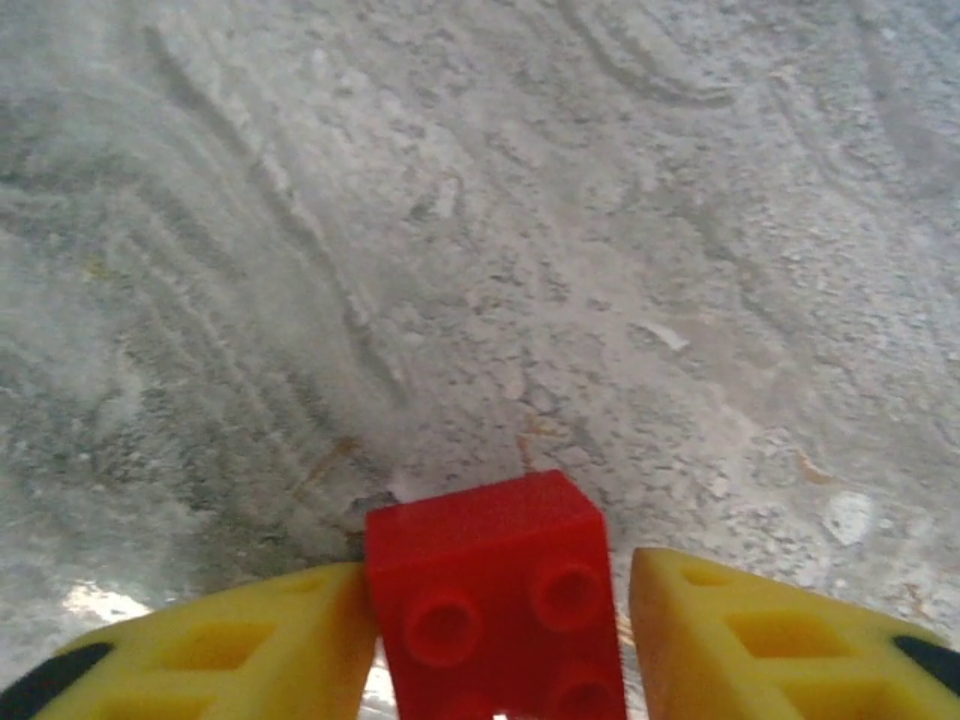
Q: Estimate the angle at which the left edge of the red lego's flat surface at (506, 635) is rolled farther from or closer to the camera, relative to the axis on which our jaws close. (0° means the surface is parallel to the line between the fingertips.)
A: 8° closer to the camera.
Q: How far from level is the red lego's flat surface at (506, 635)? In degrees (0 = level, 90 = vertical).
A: 5°.
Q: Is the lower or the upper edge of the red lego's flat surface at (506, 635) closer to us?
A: The upper edge.
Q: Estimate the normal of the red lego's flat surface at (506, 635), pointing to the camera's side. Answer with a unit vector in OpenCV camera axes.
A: [0.12, 0.11, -0.99]
